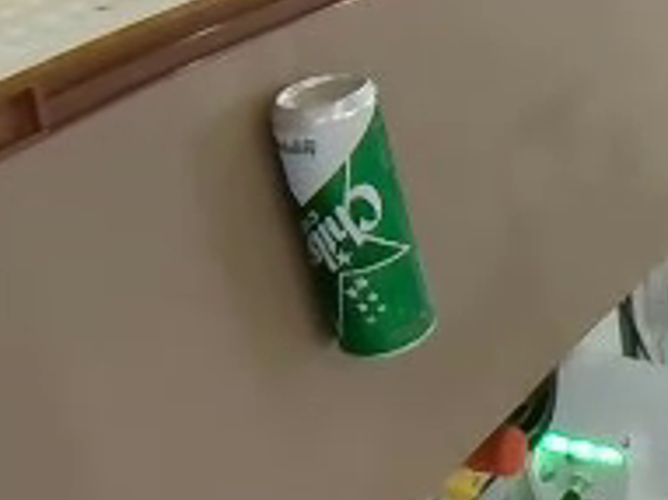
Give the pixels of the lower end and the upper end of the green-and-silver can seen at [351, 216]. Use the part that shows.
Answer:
[391, 354] and [315, 77]
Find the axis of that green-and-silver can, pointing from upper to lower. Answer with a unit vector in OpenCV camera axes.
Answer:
[0.26, 0.87, 0.41]
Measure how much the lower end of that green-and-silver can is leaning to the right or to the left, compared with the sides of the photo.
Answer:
Right by 15 degrees.
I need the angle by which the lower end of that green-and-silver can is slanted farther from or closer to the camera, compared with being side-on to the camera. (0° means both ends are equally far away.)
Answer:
Farther by 23 degrees.
